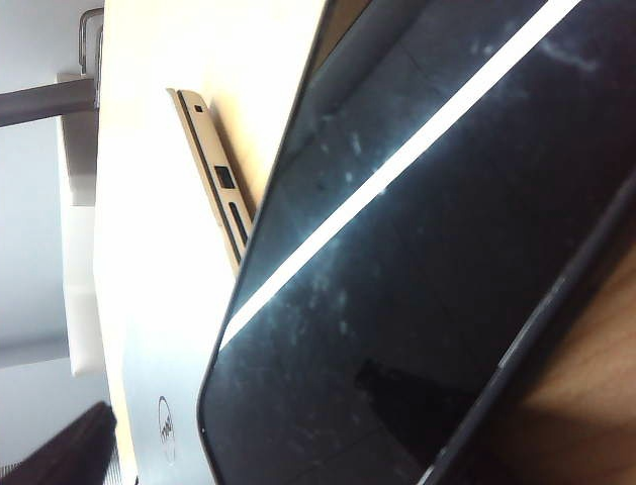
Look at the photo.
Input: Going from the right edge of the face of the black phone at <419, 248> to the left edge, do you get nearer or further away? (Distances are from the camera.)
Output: Further away
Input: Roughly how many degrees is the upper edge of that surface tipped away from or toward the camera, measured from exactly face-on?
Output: Toward the camera by 1 degree
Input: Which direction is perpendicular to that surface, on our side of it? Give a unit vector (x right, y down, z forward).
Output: [-0.73, 0.01, -0.68]
